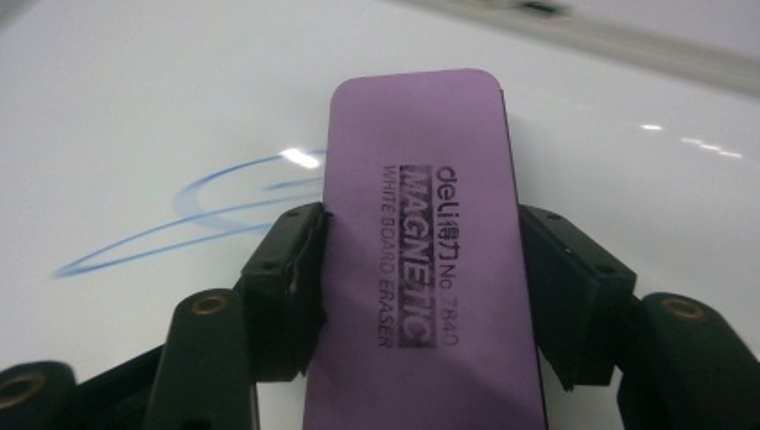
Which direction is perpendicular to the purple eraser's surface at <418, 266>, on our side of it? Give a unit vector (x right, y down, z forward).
(-0.11, -0.33, -0.94)
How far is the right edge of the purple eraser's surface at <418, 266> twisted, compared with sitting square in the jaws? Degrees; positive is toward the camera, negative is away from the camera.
7
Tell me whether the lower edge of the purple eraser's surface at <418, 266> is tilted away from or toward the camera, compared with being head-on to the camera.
Toward
